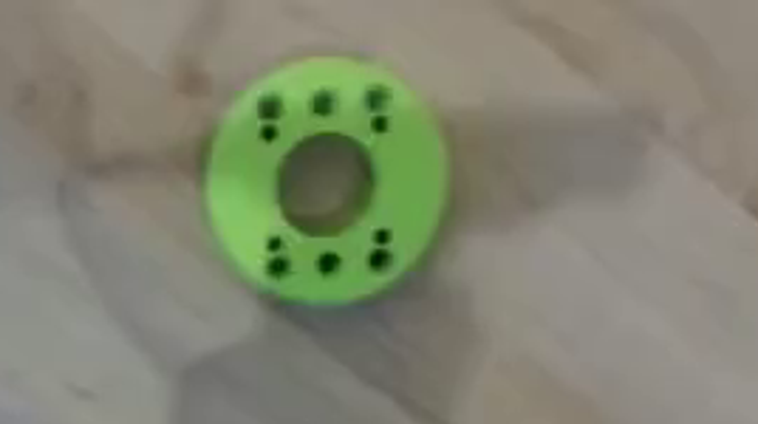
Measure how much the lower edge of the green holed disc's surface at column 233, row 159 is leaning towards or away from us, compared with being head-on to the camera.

1 deg away from us

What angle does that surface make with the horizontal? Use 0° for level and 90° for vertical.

0 deg

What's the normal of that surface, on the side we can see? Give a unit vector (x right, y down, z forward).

x=0.14, y=0.07, z=-0.99

